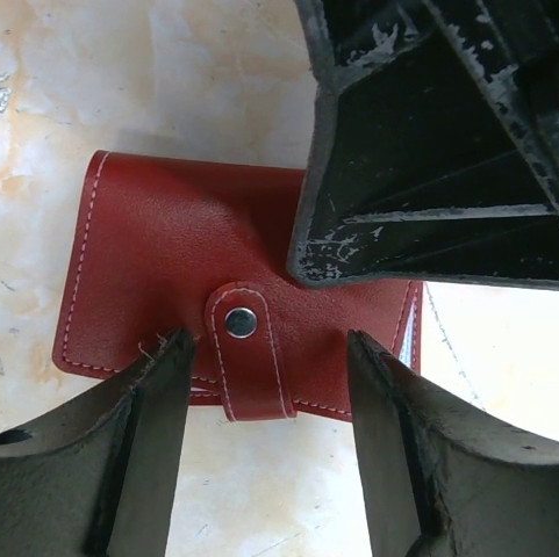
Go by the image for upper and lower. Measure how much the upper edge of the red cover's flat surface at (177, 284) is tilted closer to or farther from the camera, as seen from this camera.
Closer to the camera by 7°.

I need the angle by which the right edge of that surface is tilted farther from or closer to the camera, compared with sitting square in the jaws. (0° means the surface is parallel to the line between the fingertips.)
Farther from the camera by 4°.

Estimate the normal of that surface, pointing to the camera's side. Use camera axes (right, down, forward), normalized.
[0.09, 0.11, -0.99]

